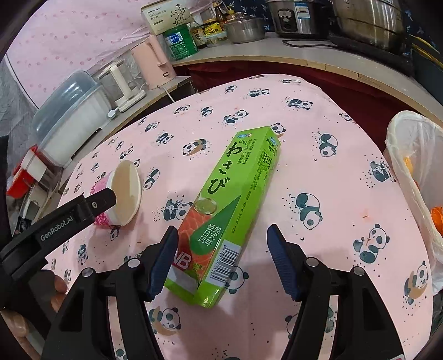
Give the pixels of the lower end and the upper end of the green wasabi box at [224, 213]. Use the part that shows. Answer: [185, 301] and [261, 123]
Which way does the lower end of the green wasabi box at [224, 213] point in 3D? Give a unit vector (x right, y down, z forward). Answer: (-0.38, 0.83, -0.41)
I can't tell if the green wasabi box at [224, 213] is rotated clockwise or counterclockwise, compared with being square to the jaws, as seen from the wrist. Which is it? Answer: CW
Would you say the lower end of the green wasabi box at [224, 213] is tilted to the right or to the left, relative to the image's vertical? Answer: Left
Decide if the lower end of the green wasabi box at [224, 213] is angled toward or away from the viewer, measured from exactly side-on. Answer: Toward
